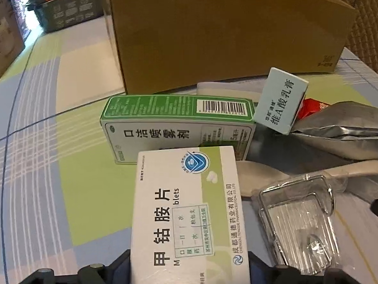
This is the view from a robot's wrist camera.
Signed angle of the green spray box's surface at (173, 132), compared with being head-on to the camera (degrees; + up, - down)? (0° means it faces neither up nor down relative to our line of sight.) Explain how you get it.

Normal (right, down, forward): (-0.04, 0.73, -0.68)
Result: -45

